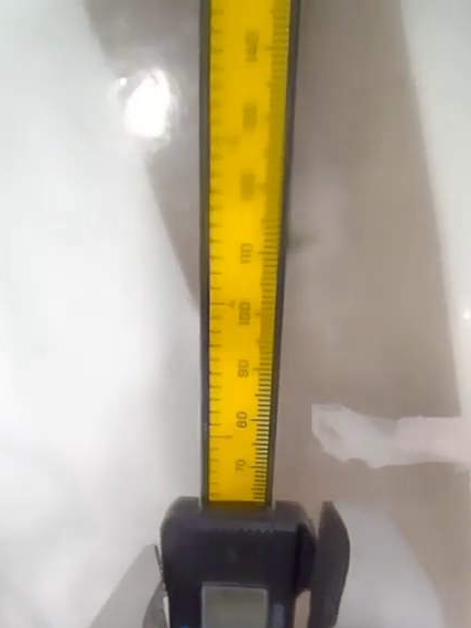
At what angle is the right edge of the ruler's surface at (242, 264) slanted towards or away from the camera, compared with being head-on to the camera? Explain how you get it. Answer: Normal (right, down, forward): (-0.07, 0.04, -1.00)
Result: 4 degrees towards
